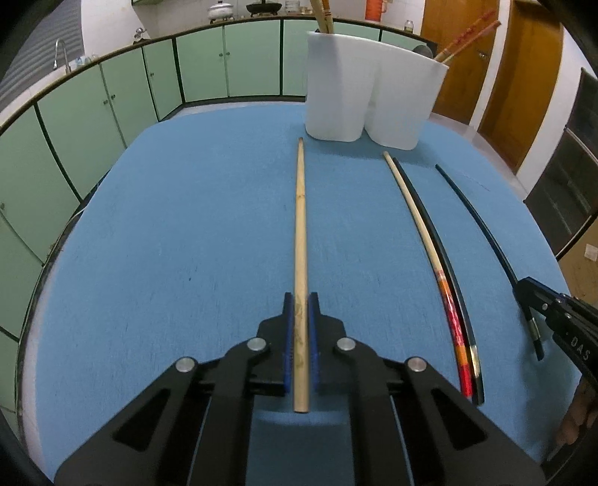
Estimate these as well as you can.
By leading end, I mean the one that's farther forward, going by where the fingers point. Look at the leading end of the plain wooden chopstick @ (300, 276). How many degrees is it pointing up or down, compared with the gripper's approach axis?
38° up

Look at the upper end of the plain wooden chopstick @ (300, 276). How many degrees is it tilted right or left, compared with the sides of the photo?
0°

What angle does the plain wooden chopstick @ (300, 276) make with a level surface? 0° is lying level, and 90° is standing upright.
0°

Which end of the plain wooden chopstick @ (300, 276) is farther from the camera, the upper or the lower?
The upper end

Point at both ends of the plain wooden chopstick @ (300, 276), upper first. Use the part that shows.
(300, 138) and (301, 412)

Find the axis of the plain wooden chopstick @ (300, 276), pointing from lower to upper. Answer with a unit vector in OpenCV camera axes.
x=0.00, y=-0.79, z=0.61

